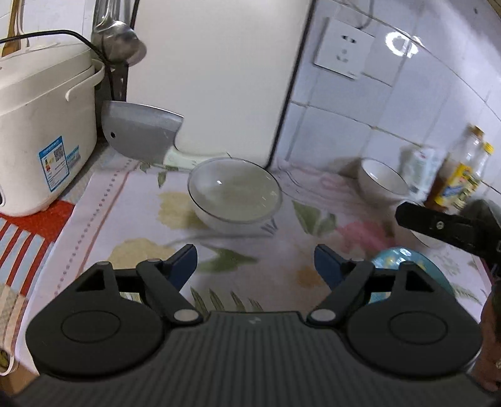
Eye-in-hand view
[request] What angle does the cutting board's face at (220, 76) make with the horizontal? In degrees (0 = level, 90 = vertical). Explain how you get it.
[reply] Normal (right, down, forward): [0.01, 0.59, -0.81]
Up: [0.23, -0.68, -0.70]
Result: 80 deg
